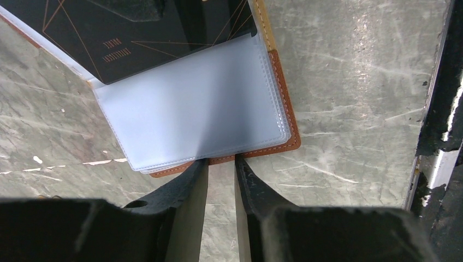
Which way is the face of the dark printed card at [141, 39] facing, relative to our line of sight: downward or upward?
Down.
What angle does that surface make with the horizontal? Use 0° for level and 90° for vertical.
24°.
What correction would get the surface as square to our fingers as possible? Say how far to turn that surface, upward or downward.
Turn it up by 4°.
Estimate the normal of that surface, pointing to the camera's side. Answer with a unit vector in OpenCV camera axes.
[0.06, 0.81, -0.58]
